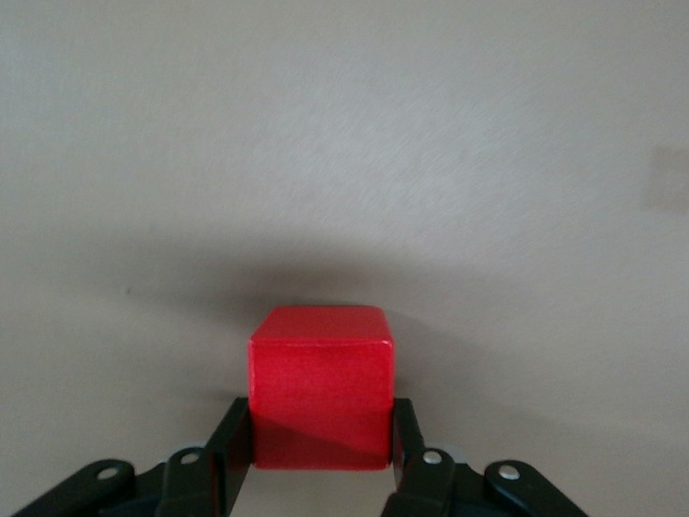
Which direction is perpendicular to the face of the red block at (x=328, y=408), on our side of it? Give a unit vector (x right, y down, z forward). (0.00, 0.10, -1.00)
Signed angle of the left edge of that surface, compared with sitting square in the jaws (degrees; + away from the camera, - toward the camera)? 0
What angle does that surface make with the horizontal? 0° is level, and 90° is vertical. 1 deg
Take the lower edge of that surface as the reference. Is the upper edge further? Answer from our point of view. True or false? False
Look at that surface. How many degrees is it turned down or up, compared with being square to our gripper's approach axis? Down by 1 deg
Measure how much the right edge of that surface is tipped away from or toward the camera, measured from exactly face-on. Toward the camera by 2 deg
